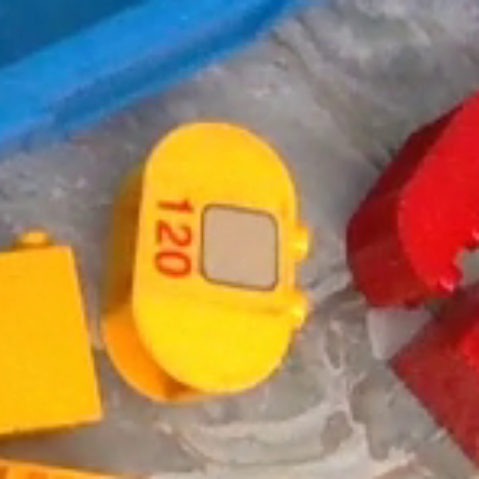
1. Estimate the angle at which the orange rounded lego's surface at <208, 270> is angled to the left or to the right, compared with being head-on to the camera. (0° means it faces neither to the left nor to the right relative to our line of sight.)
17 degrees to the right
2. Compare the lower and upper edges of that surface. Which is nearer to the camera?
the lower edge
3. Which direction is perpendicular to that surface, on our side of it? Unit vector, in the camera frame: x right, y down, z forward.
(0.31, -0.21, -0.93)
